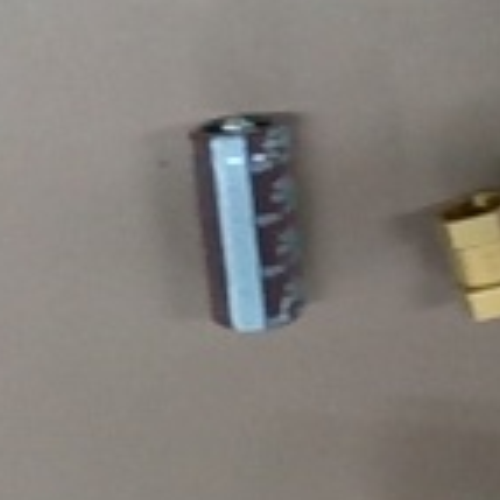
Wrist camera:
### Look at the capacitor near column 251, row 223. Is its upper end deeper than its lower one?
No.

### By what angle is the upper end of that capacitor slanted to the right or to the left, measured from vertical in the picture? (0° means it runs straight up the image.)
7 deg to the left.

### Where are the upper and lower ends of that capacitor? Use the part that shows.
column 238, row 115 and column 263, row 330

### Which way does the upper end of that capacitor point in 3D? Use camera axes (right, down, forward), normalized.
x=-0.11, y=-0.95, z=-0.28

